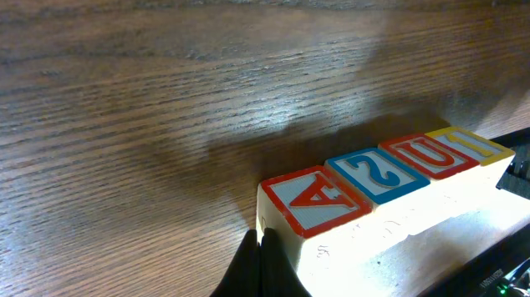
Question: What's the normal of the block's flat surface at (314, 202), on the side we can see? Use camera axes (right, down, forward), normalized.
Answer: (0.01, -0.84, -0.54)

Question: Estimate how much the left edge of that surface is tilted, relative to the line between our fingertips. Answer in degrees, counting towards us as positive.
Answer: 0

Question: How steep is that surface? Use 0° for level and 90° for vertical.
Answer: 90°.

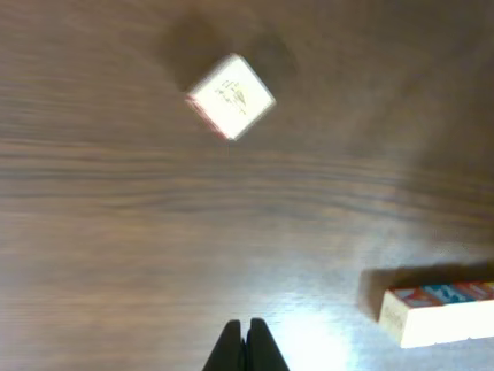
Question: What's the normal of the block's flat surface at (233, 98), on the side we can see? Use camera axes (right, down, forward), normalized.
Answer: (0.26, 0.20, -0.94)

